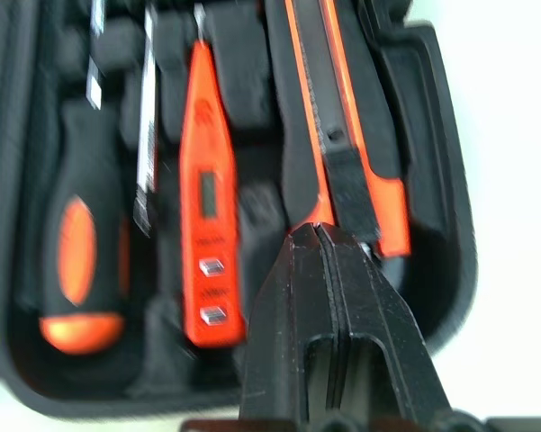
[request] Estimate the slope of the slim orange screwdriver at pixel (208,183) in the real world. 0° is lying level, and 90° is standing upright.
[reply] 1 degree.
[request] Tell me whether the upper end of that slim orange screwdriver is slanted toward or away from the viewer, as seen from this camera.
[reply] Away.
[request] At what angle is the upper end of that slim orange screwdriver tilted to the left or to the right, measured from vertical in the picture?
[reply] 2 degrees left.
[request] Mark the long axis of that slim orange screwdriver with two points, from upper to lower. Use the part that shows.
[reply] (202,5) and (214,347)
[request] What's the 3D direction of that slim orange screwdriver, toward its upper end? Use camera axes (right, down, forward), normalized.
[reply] [-0.09, -0.95, 0.31]
